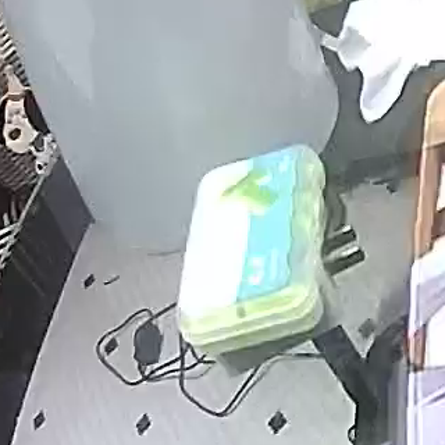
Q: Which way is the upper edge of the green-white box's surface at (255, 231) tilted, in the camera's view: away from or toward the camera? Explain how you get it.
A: Normal (right, down, forward): [-0.44, -0.72, -0.54]
Result: Away
